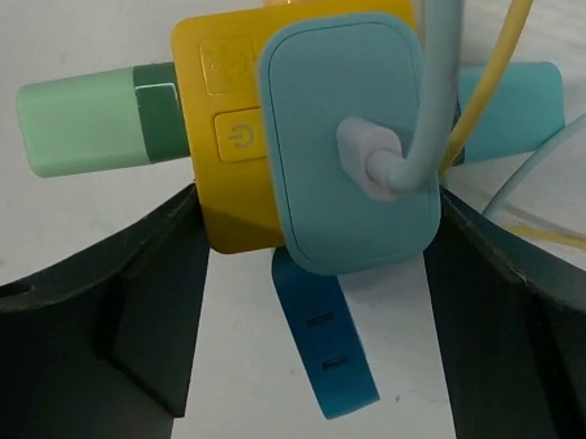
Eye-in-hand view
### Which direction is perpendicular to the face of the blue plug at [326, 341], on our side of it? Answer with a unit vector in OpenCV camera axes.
[-0.02, 0.27, -0.96]

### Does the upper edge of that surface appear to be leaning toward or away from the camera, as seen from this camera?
Toward

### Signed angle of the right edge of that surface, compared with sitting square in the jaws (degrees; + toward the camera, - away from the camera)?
-2

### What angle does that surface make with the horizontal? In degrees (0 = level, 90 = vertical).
16°

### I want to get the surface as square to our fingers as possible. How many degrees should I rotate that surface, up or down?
Turn it 44° down

